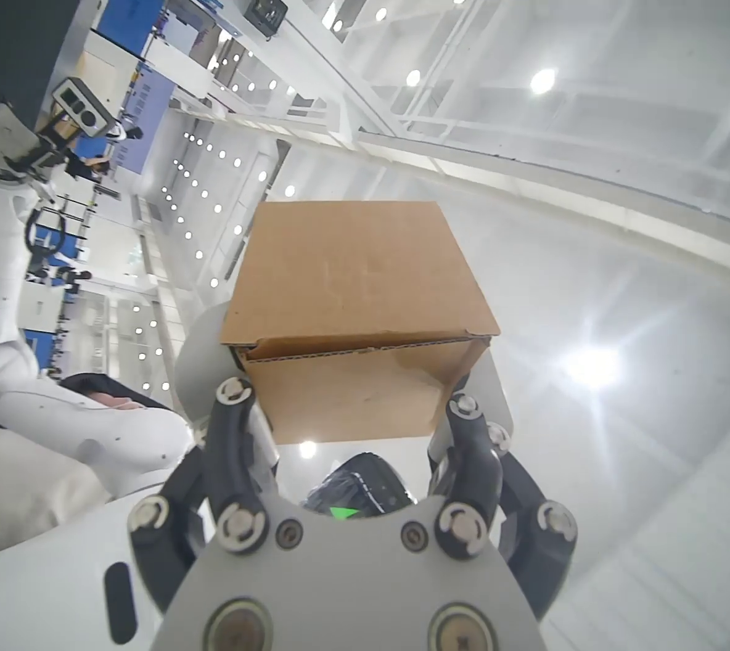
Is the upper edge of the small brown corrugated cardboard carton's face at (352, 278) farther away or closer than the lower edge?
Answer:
Farther away
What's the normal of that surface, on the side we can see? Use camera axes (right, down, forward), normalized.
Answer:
(0.01, -0.65, -0.76)
